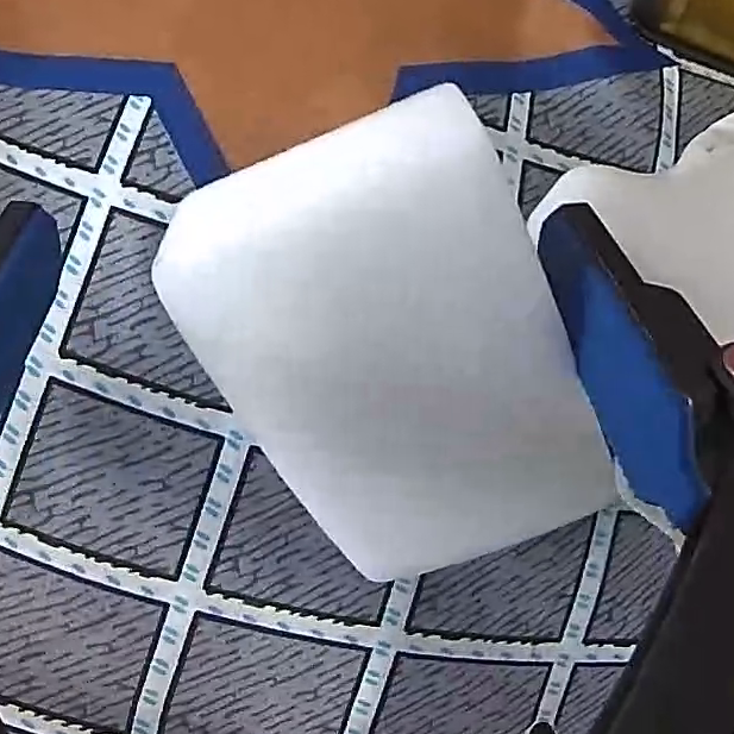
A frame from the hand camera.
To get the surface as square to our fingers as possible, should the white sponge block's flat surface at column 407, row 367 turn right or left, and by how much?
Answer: Turn it right by 3 degrees.
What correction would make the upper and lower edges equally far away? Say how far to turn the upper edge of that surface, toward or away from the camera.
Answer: Turn it away from the camera by 29 degrees.
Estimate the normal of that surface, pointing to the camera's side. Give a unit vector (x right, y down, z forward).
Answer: x=0.05, y=0.49, z=-0.87
